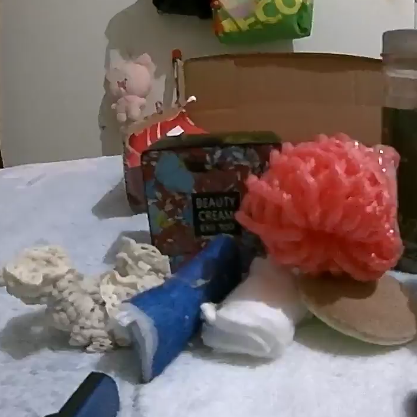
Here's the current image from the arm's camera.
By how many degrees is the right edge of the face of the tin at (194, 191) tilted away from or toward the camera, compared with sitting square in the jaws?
4 degrees away
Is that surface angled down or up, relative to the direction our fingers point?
down
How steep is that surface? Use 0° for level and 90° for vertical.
89 degrees
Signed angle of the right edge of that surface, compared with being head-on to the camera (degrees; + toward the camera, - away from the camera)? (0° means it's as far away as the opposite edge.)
7
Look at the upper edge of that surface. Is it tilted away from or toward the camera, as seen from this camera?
toward
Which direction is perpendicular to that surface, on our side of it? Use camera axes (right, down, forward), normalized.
x=-0.07, y=0.33, z=-0.94
